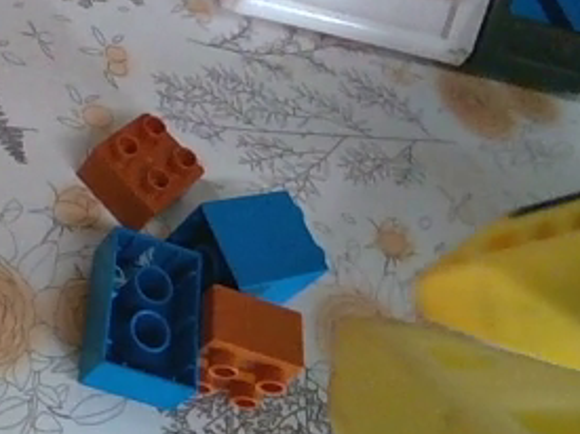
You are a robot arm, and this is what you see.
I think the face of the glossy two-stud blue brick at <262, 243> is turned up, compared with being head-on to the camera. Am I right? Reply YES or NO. YES
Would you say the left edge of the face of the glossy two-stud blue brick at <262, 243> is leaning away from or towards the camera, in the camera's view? towards
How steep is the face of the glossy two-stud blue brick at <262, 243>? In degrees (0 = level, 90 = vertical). 1°
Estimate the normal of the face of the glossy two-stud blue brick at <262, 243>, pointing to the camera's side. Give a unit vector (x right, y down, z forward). (0.52, -0.50, -0.70)
